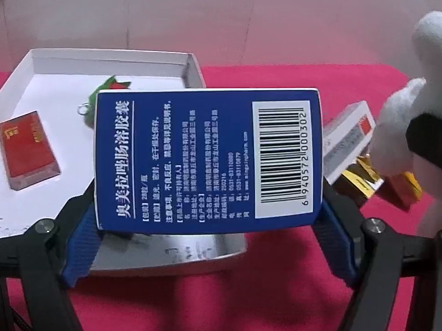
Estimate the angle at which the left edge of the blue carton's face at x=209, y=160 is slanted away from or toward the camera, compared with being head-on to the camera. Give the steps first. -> Normal (right, down, forward): (0.09, 0.05, -1.00)
Result: Toward the camera by 3°.
